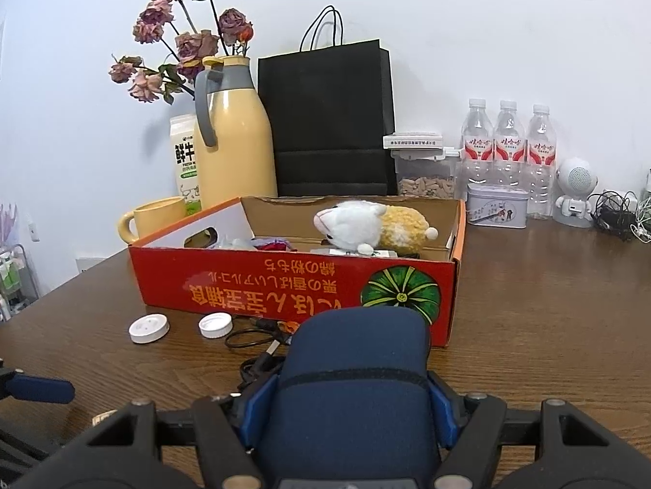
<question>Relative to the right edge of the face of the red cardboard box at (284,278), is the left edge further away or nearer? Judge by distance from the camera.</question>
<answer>further away</answer>
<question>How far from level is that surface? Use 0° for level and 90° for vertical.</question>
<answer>87 degrees</answer>
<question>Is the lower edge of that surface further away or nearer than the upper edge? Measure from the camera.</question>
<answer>further away</answer>
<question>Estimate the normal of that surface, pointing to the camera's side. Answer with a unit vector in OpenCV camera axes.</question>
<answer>[-0.35, 0.36, -0.86]</answer>
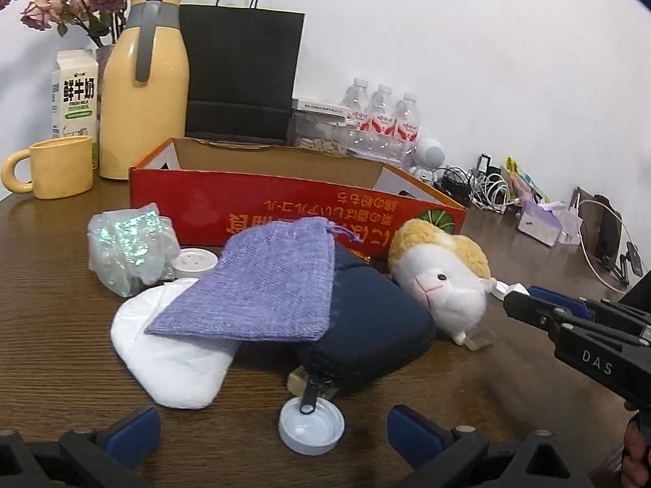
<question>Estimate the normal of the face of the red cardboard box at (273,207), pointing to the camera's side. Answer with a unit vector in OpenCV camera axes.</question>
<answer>[0.23, 0.44, -0.87]</answer>
